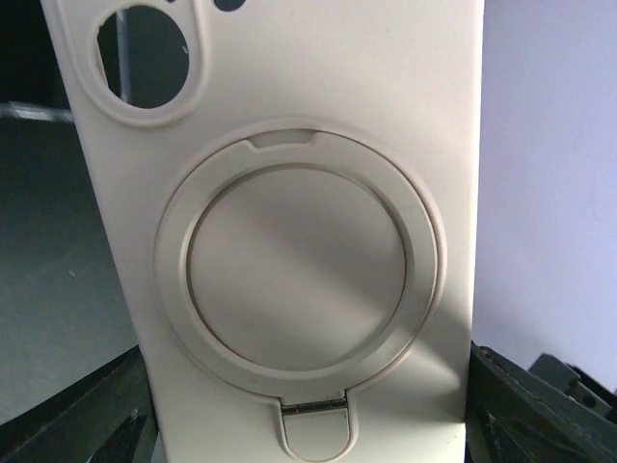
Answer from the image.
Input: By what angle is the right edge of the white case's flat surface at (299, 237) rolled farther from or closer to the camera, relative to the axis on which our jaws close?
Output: 2 deg farther
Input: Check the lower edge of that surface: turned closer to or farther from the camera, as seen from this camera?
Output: farther
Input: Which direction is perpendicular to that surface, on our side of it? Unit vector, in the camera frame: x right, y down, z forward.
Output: (0.02, 0.24, -0.97)
